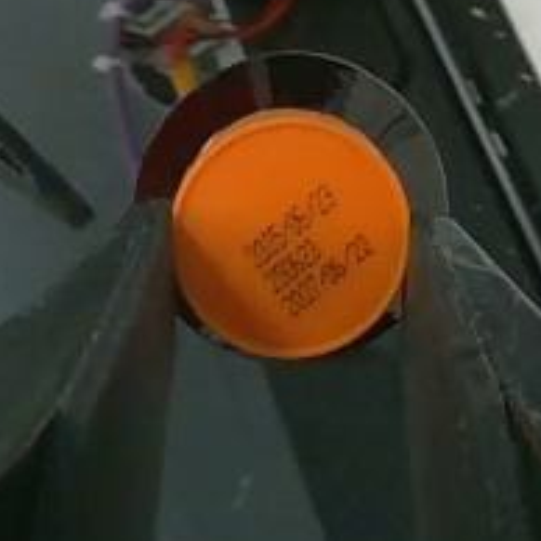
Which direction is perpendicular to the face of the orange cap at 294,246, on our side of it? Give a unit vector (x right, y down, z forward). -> (-0.01, 0.16, -0.99)
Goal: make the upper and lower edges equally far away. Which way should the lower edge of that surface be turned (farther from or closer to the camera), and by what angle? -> turn it 8 degrees closer to the camera
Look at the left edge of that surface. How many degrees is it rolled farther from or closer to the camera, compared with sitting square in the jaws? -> 1 degree closer
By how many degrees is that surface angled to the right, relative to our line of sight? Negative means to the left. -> 1
